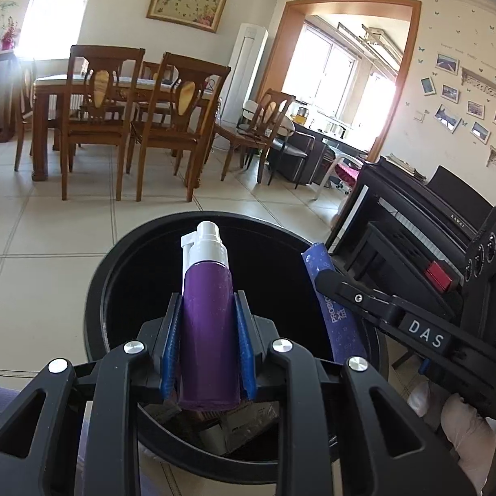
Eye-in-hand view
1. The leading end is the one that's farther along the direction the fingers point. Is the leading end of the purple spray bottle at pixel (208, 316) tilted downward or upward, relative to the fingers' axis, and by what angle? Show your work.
Ends: upper (204, 221); lower (212, 410)
Axis, lower to upper (right, down, forward): [-0.15, -0.72, 0.68]
Fingers: [-0.16, -0.30, 0.94]
Result: upward by 29 degrees
